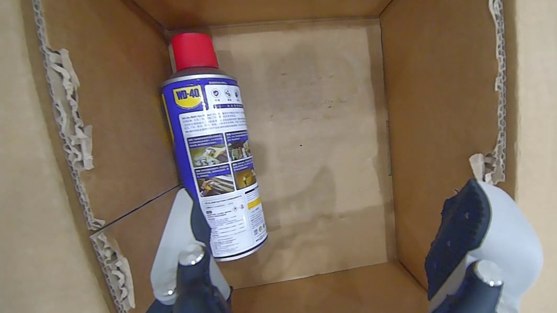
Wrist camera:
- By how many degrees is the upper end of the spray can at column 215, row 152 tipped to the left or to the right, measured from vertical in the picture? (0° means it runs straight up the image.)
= 15° left
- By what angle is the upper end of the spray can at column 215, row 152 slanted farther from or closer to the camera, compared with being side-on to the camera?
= 2° closer
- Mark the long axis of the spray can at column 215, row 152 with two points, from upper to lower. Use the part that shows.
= column 184, row 33 and column 245, row 257
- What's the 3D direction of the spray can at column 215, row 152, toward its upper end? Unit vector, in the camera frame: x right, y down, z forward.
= (-0.21, -0.97, -0.10)
